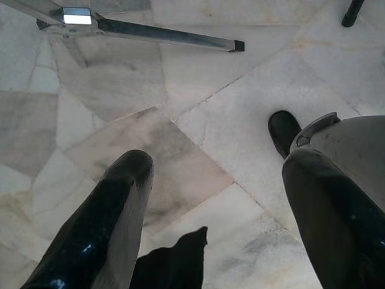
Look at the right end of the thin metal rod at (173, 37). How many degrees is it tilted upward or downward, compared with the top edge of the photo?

8 deg downward

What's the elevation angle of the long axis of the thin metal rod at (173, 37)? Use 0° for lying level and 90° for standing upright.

56 deg

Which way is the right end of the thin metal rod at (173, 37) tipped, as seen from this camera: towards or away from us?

away from us

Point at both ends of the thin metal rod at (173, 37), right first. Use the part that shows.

(244, 47) and (97, 26)

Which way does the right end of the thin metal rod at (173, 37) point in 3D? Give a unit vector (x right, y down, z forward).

[0.72, -0.18, 0.67]

